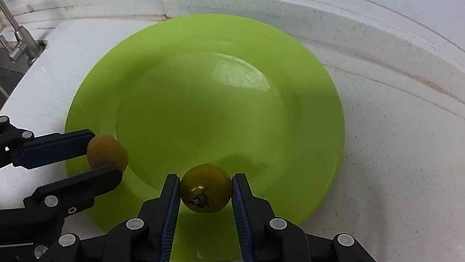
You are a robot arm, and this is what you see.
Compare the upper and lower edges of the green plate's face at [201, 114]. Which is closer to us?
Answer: lower
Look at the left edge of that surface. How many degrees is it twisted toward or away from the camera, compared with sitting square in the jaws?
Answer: 6 deg away
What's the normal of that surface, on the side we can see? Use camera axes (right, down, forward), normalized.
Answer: [0.00, -0.46, -0.89]
